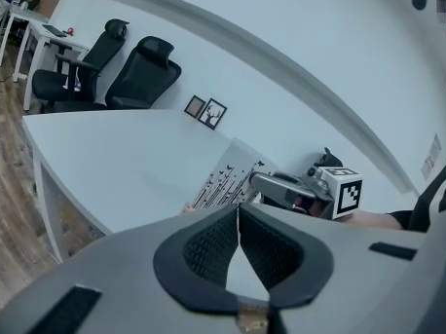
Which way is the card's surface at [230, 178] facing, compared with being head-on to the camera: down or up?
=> Down.
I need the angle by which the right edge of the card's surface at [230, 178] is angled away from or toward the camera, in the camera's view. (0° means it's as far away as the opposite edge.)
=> Toward the camera by 2°.
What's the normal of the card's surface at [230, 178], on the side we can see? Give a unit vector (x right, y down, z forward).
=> x=-0.08, y=0.32, z=-0.94
